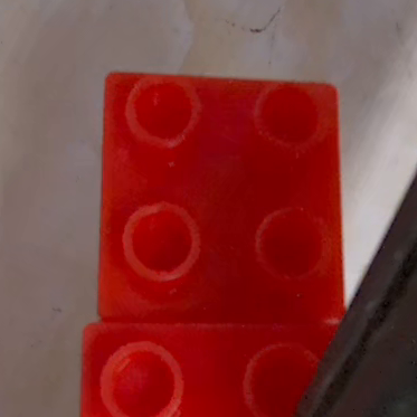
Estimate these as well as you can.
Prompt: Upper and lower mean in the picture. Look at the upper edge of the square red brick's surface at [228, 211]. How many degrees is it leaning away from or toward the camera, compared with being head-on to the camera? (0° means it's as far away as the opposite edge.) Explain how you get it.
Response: Normal (right, down, forward): (0.08, -0.36, -0.93)
Result: away from the camera by 21 deg

